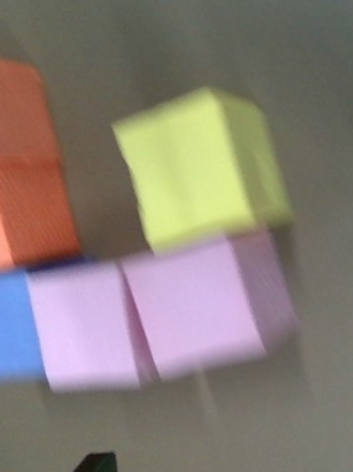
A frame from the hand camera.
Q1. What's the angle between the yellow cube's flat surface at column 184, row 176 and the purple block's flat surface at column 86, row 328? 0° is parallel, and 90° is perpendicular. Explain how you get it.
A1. Normal (right, down, forward): (-0.46, 0.09, -0.88)
Other normal: (-0.49, 0.05, -0.87)
Result: 3 degrees

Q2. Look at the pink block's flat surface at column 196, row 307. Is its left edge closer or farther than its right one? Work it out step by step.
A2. Normal (right, down, forward): (-0.49, 0.07, -0.87)
Result: farther

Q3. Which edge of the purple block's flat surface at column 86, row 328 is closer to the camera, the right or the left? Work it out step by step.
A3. Normal (right, down, forward): (-0.49, 0.05, -0.87)
Result: the right edge

